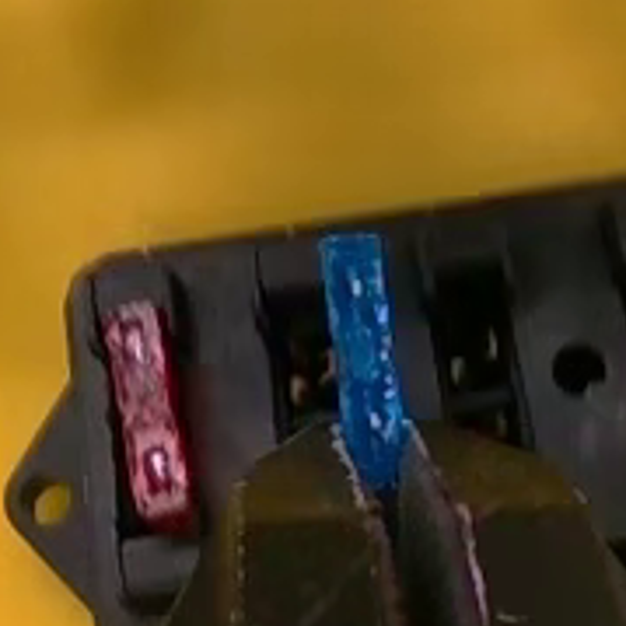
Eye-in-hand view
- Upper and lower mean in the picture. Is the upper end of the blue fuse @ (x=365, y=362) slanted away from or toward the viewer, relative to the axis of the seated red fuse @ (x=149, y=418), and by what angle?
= away by 23°
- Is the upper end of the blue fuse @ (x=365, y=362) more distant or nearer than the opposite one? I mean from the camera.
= more distant
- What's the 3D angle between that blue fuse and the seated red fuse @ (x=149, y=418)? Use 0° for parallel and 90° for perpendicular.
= 23°
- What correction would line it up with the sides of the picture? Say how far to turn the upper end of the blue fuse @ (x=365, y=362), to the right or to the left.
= turn it right by 8°
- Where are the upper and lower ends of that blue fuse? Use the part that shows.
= (x=345, y=230) and (x=385, y=495)
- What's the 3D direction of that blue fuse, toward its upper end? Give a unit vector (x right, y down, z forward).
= x=-0.09, y=-0.77, z=0.63
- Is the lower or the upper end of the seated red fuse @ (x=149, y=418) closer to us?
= lower
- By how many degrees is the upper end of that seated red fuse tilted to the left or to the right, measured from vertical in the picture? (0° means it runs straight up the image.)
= left by 9°
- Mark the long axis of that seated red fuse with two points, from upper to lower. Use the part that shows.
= (x=129, y=300) and (x=168, y=537)
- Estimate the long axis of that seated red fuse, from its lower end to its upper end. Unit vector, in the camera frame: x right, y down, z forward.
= x=-0.19, y=-0.94, z=0.28
